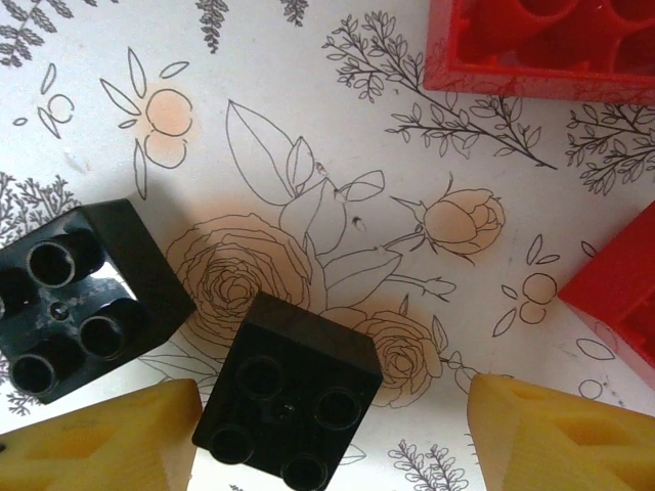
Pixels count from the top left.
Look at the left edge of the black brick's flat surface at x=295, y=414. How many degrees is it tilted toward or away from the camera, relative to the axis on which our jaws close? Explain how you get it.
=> Normal (right, down, forward): [0.00, 0.15, -0.99]
Line between the fingertips: [1.00, -0.02, -0.01]
Result: 0°
